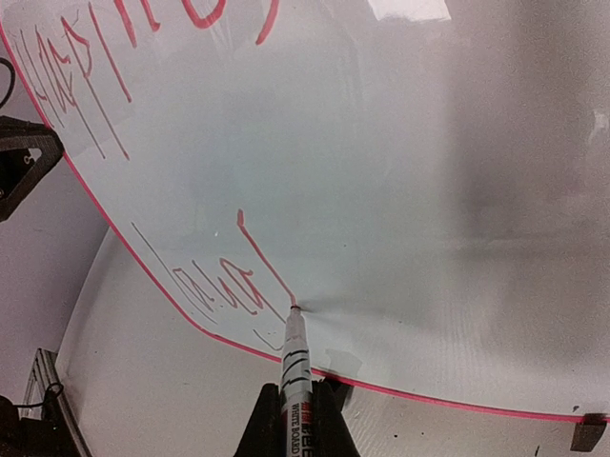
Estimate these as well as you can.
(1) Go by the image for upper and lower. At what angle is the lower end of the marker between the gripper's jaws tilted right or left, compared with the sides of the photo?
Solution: 1 deg right
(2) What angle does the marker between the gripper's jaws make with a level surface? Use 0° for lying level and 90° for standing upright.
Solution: 41 deg
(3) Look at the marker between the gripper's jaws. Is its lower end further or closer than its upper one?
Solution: closer
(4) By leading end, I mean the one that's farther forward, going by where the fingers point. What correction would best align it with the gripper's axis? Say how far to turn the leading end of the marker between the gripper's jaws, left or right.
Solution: turn it 1 deg right
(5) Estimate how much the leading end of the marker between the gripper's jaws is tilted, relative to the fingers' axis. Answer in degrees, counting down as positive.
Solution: 15
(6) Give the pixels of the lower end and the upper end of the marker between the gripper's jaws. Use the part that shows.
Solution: x=297, y=456 and x=296, y=306
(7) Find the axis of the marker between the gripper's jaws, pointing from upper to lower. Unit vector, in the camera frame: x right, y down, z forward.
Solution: [0.03, 0.19, -0.98]
